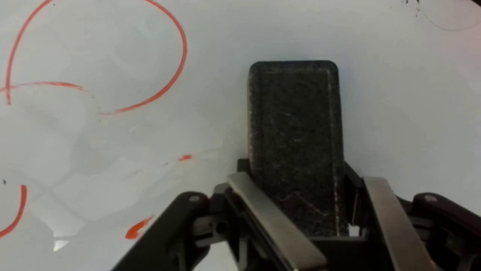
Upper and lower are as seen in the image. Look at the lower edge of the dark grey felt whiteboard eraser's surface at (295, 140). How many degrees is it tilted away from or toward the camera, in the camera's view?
7 degrees toward

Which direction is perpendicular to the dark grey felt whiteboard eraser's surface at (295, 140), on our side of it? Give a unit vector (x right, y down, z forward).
[0.04, -0.14, -0.99]

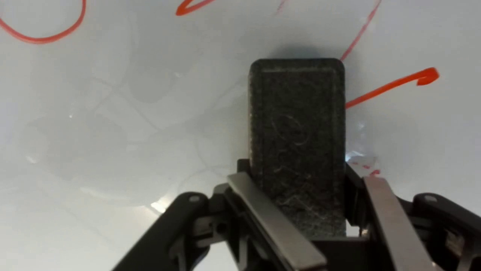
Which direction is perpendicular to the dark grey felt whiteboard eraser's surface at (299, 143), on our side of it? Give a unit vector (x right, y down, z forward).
[-0.02, 0.01, -1.00]

